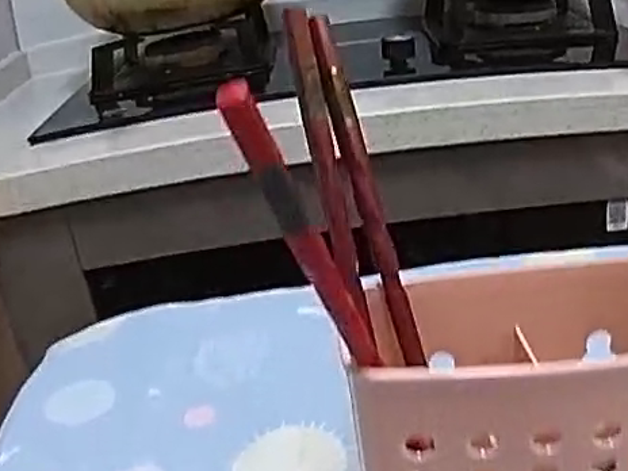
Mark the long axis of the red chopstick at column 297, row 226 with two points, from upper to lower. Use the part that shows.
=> column 223, row 84 and column 373, row 367
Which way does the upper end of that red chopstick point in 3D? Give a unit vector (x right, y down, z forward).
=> x=-0.36, y=-0.68, z=-0.64
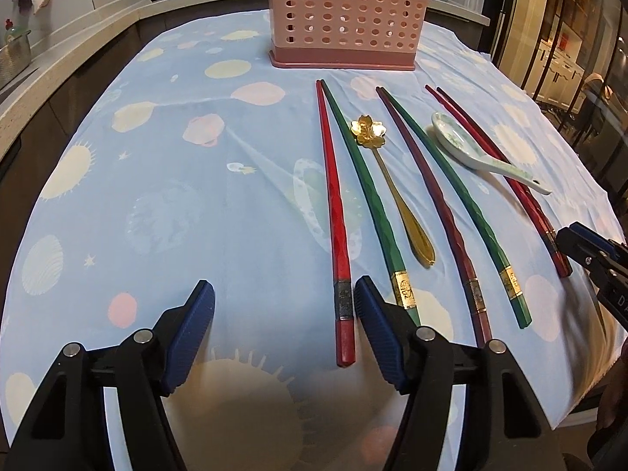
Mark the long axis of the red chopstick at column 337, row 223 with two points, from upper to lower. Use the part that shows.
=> column 317, row 80 and column 346, row 366
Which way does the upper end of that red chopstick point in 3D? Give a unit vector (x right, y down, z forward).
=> x=-0.04, y=-0.86, z=0.51
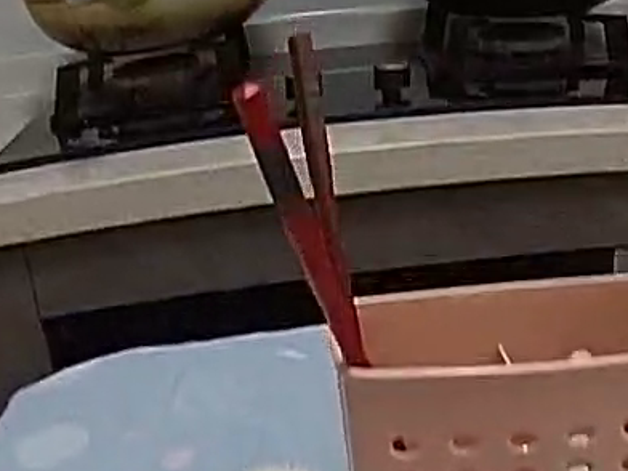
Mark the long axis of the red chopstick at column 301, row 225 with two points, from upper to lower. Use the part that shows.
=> column 241, row 83 and column 365, row 366
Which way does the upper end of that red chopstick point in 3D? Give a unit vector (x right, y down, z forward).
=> x=-0.34, y=-0.75, z=-0.57
